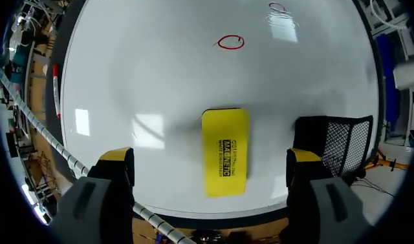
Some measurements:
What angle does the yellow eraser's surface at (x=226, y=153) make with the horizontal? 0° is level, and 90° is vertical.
1°.
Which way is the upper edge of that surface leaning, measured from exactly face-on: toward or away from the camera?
Toward the camera.
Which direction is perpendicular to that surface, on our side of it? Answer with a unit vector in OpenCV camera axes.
(-0.03, 0.12, -0.99)
